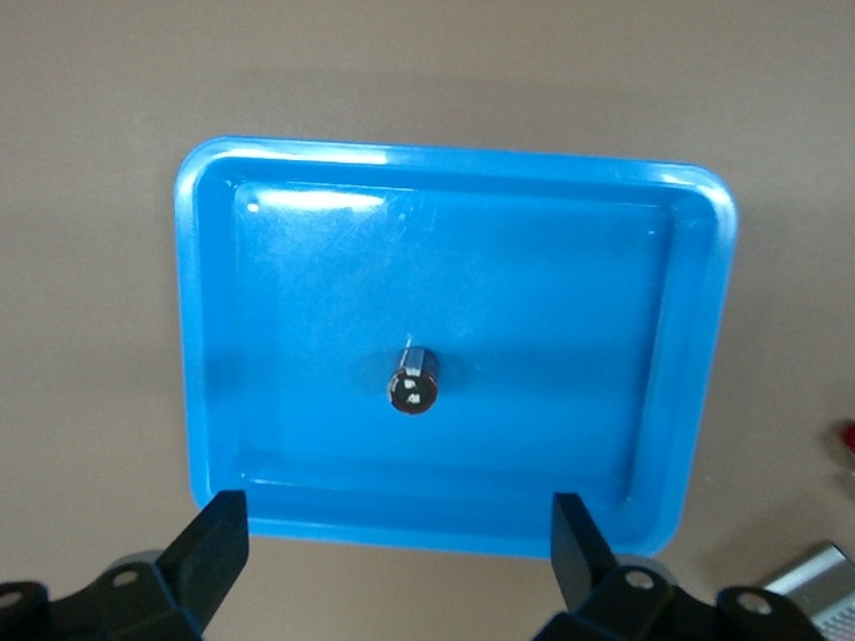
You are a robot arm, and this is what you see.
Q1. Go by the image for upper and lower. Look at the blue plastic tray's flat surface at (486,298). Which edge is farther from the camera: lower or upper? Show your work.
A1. Normal (right, down, forward): x=-0.04, y=0.22, z=-0.97
Result: lower

